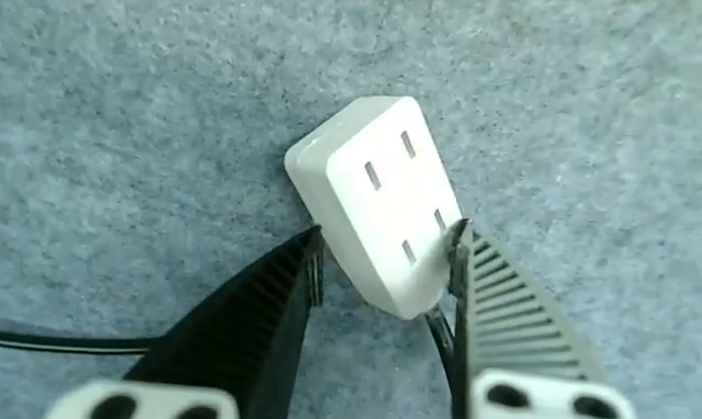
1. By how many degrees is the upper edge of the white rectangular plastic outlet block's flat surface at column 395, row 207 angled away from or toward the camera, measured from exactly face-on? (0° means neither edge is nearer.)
toward the camera by 17°
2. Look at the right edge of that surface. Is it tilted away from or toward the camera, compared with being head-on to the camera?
away from the camera
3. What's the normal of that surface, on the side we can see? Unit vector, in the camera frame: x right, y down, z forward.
(0.48, 0.25, -0.84)
